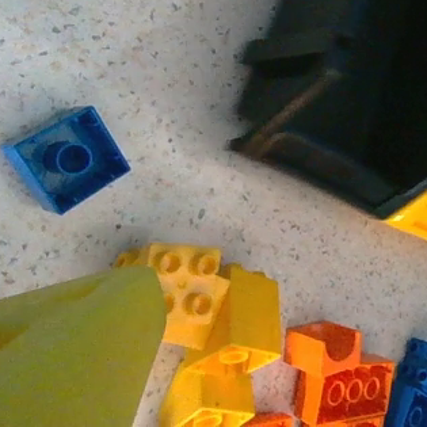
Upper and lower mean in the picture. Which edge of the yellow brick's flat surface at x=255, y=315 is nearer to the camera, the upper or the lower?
Lower.
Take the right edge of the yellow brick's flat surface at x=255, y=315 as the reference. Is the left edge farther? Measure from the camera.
No.
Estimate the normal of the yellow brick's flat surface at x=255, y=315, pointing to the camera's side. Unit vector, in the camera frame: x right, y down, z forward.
x=0.61, y=-0.42, z=-0.67
